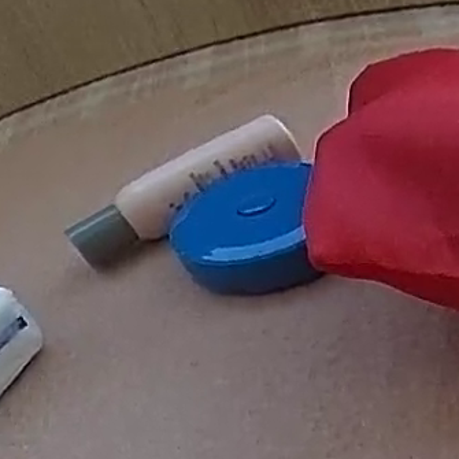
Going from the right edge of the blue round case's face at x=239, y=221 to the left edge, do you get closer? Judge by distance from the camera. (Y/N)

N

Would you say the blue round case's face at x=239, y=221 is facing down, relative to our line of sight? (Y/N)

N

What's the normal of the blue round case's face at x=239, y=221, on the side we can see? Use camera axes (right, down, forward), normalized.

(-0.37, -0.76, -0.54)

